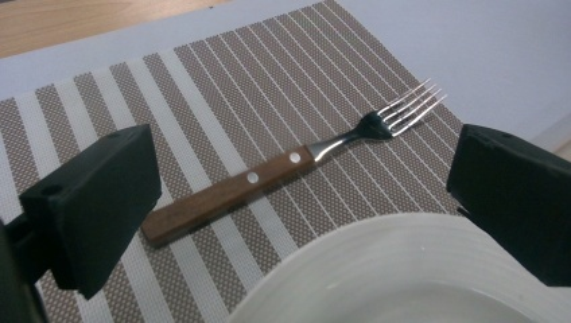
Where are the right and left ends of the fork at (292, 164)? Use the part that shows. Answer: (444, 94) and (143, 232)
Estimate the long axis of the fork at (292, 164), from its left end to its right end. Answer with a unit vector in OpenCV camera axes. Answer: [0.83, -0.37, 0.42]
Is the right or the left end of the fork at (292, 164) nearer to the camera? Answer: the left end
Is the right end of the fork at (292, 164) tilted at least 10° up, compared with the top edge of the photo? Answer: yep
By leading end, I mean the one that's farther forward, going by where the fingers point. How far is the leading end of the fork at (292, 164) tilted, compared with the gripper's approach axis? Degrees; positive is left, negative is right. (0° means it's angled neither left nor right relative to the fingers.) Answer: -58
